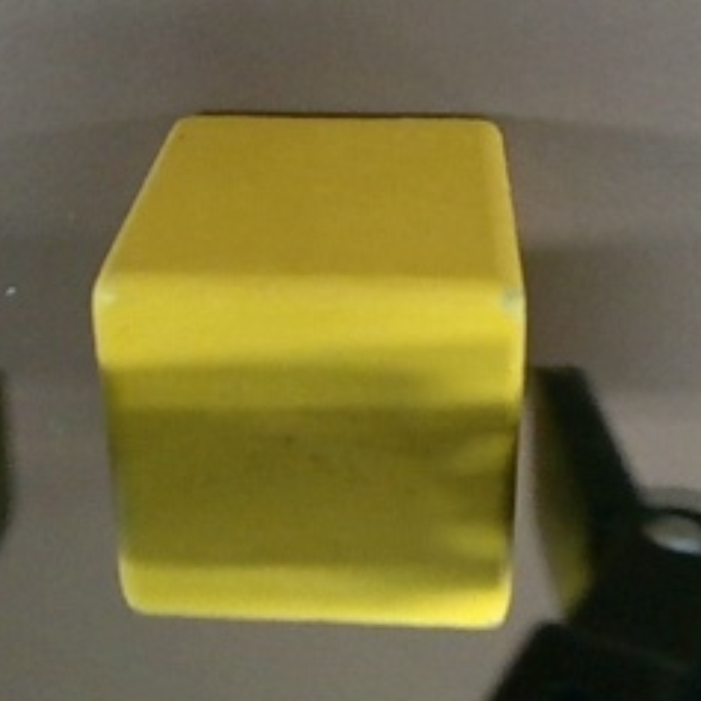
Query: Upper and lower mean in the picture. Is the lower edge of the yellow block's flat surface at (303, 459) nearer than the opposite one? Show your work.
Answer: Normal (right, down, forward): [-0.07, 0.52, -0.85]
Result: no
